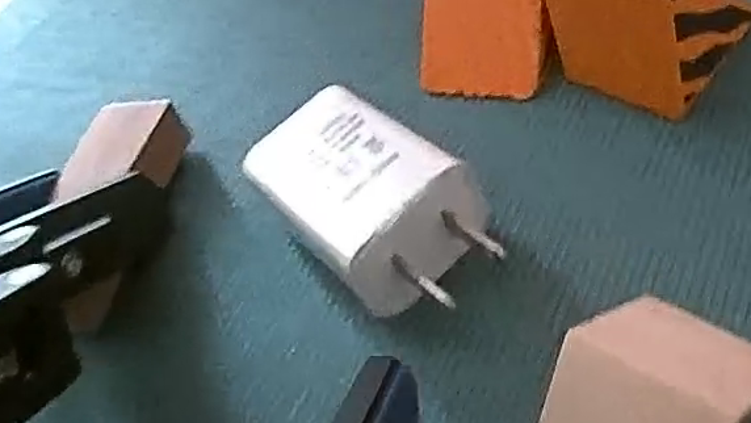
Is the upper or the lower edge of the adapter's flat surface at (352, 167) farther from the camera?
Upper.
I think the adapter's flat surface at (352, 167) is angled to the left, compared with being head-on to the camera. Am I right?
Yes.
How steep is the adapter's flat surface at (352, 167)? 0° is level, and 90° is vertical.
3°.
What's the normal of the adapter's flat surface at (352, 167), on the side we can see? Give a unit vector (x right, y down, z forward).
x=-0.41, y=-0.58, z=-0.70
